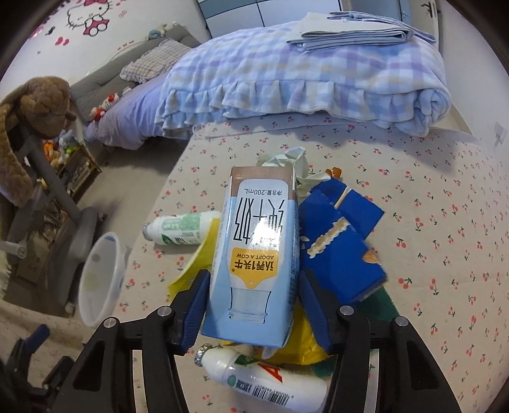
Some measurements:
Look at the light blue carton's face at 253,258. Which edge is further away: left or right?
The left edge.
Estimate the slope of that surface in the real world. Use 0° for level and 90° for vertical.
5°.
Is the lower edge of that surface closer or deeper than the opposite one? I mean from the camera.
Closer.
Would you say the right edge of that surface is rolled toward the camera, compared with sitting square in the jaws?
Yes.
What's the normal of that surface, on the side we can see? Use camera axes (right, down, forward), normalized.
x=-0.18, y=-0.52, z=-0.84
